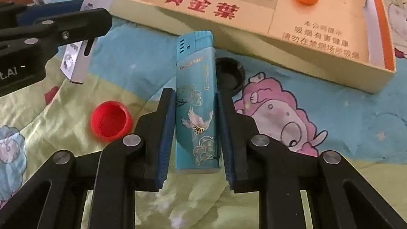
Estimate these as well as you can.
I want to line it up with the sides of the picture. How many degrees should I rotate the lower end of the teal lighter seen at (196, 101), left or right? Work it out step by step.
Ends: lower (196, 172); upper (196, 30)
Result: 0°
